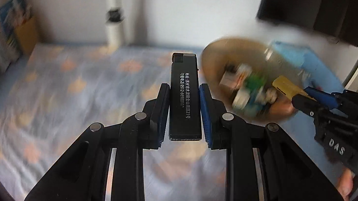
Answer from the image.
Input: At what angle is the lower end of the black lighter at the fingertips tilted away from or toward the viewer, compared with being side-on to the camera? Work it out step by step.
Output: Ends: lower [185, 141]; upper [184, 52]
Axis, upper to lower (right, down, forward): (-0.01, 0.91, -0.41)
Result: 28° toward
